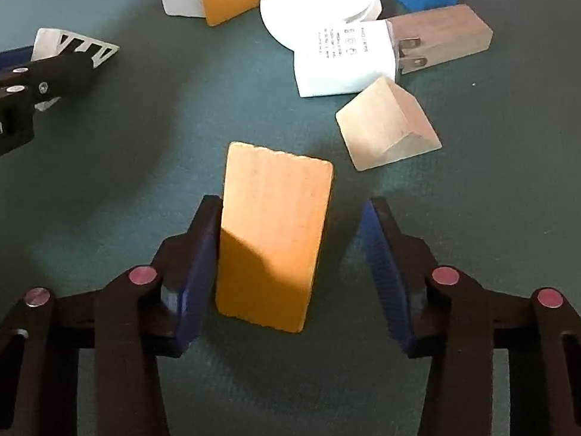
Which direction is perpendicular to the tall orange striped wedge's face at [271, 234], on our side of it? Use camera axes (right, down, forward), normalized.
(-0.17, 0.34, -0.93)
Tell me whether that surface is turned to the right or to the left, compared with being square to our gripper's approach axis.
left
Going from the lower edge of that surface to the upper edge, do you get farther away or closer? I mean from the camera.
closer
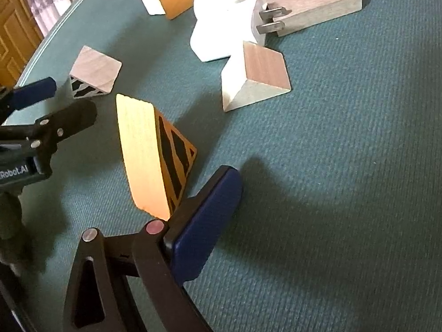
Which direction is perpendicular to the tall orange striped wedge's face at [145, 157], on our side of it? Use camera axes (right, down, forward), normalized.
(-0.48, 0.39, -0.78)
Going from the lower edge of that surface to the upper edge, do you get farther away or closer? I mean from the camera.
closer
